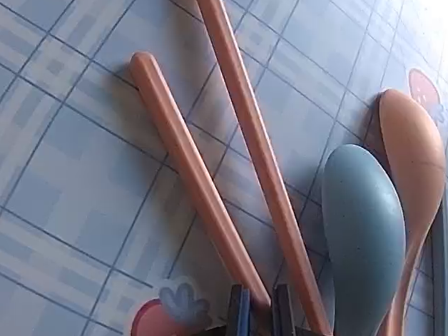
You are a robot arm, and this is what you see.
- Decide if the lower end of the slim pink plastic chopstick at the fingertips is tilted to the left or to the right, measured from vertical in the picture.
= To the right.
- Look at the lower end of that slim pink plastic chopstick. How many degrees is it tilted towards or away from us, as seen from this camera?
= 1 degree towards us.
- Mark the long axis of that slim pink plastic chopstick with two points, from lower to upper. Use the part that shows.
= [263, 311] and [137, 52]
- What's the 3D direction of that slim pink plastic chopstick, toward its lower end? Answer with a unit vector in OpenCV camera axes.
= x=0.44, y=0.90, z=-0.02
